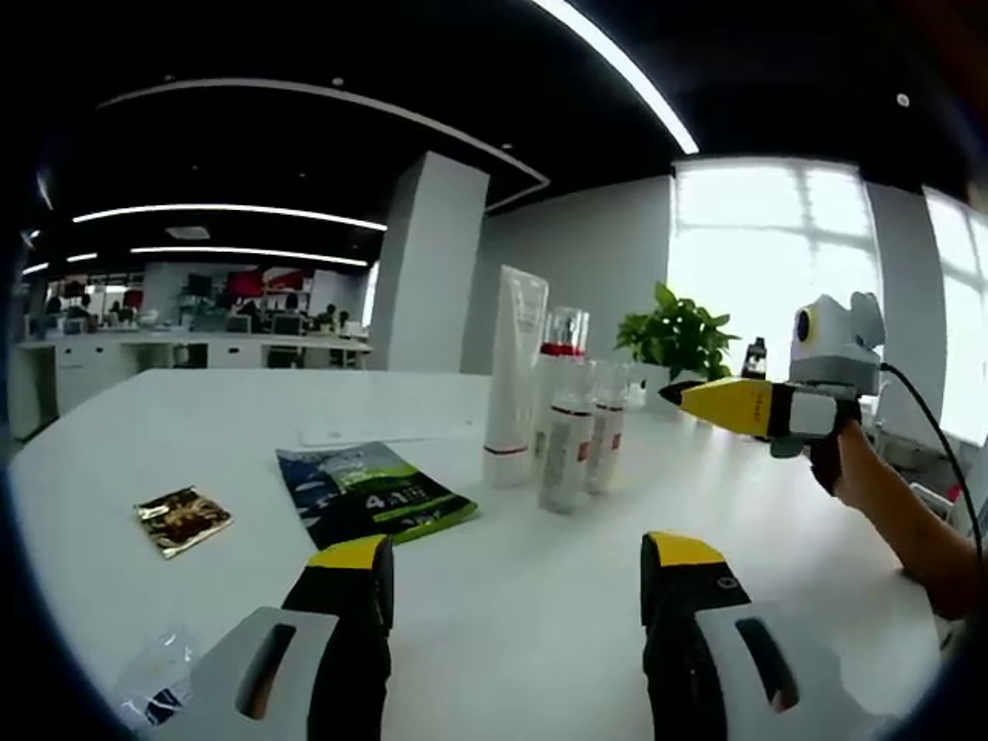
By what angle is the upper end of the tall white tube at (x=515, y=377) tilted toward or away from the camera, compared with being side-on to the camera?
Toward by 5 deg.
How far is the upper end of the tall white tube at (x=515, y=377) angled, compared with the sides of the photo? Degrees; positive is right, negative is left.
7
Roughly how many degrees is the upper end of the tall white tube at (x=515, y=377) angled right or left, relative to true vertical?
Left by 2 deg.
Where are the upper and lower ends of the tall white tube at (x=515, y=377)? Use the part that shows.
(x=528, y=268) and (x=501, y=487)
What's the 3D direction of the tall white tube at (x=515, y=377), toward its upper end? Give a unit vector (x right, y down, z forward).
x=0.11, y=-0.99, z=-0.06
